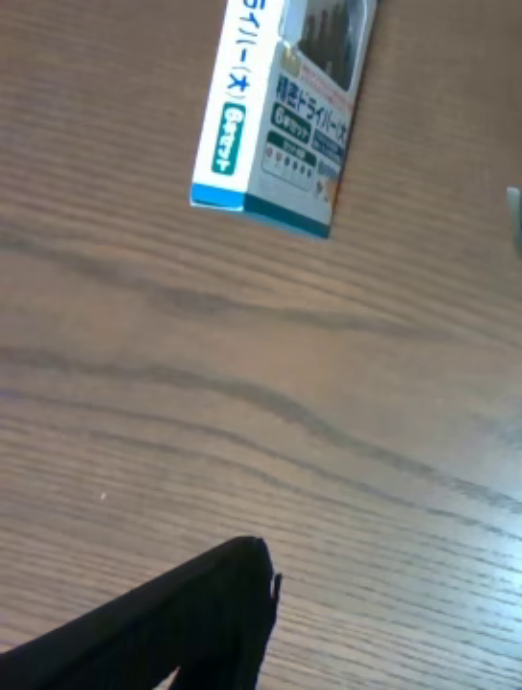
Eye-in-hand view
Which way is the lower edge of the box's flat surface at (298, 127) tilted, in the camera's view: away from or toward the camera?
Away.

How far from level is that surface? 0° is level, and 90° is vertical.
88 degrees.

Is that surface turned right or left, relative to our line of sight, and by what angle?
60 degrees right.

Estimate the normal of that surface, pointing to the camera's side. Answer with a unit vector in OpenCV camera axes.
x=0.85, y=0.19, z=-0.50

